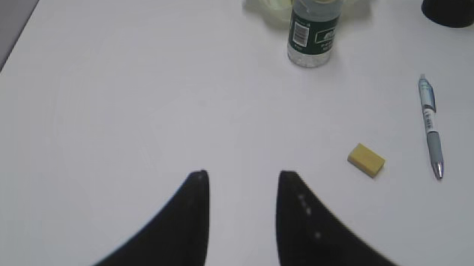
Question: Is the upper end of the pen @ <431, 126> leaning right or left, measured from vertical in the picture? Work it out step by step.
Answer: Ends: upper <423, 74>; lower <439, 180>
Result: Left

